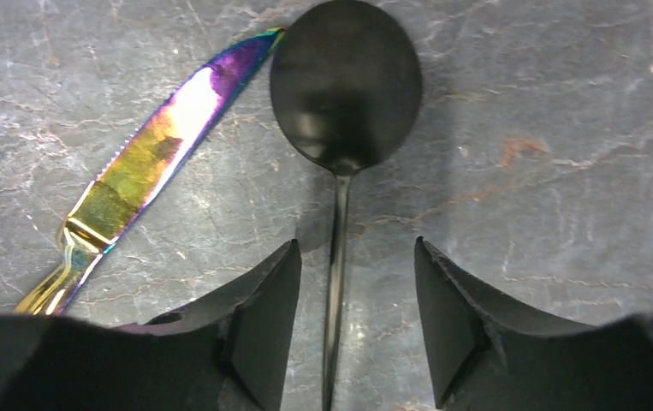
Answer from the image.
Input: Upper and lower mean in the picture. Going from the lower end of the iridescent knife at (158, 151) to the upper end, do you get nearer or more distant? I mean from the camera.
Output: nearer
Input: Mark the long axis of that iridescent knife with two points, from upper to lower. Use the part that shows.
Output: (273, 18) and (20, 314)
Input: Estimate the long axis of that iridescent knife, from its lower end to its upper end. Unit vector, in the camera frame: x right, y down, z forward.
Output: [0.70, -0.64, -0.32]
